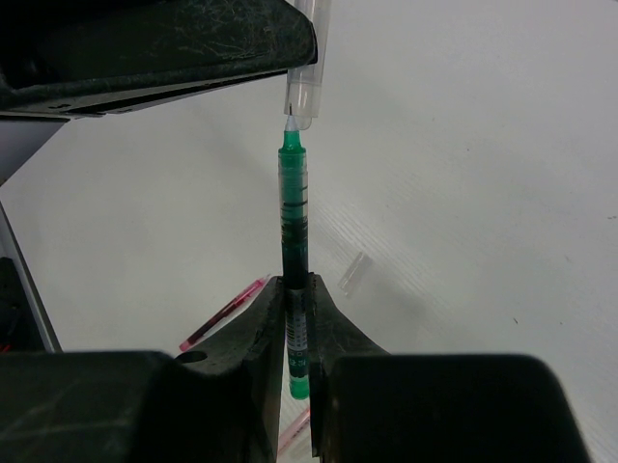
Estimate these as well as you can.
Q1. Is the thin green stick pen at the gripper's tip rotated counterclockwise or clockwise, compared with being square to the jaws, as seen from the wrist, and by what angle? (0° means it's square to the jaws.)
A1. 0 degrees

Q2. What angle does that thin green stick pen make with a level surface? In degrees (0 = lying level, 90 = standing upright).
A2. 41 degrees

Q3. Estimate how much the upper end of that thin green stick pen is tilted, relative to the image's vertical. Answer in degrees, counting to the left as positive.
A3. 2

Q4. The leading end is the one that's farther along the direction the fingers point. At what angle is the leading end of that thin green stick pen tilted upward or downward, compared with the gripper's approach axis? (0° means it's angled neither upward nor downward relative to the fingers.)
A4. up by 63 degrees

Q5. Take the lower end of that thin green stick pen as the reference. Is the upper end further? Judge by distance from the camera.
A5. no

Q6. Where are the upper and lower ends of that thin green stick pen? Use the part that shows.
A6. <290, 115> and <299, 399>

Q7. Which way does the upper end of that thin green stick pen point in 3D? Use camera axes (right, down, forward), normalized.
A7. (-0.01, -0.92, -0.38)

